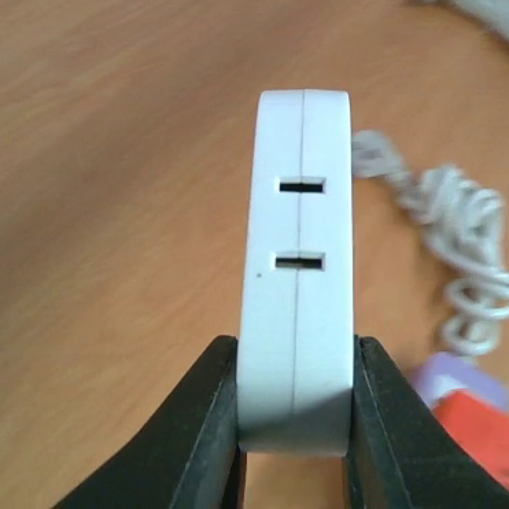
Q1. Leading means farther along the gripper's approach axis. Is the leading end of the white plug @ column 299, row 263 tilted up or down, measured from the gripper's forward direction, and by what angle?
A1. Up by 39 degrees

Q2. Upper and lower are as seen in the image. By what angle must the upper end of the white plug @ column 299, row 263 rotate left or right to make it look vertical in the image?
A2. Turn it left by 1 degree

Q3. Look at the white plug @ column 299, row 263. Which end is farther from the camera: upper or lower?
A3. Upper

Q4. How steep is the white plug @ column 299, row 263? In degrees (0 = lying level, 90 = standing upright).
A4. 13 degrees

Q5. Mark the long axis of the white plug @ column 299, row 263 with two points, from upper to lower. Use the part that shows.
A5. column 302, row 90 and column 295, row 454

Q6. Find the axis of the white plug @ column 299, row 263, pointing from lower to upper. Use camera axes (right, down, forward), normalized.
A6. [0.05, -0.96, 0.28]

